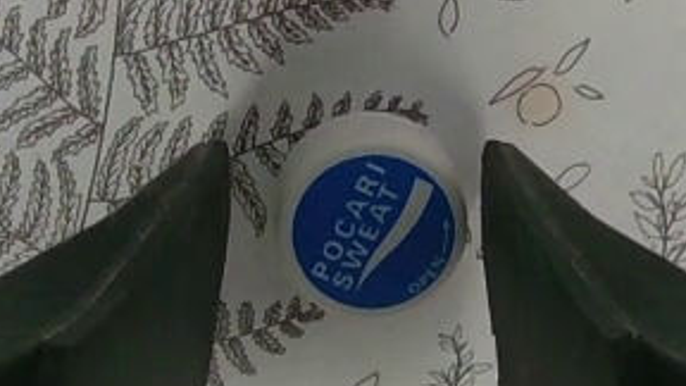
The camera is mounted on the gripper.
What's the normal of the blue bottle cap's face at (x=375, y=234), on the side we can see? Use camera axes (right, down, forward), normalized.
x=0.03, y=0.31, z=-0.95
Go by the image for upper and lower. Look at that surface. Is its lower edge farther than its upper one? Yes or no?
yes
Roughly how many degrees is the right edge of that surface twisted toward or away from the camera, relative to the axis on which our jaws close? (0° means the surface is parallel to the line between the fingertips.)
away from the camera by 3°
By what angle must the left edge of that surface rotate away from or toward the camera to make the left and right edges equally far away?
turn it away from the camera by 4°
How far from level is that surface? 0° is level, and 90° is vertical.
1°
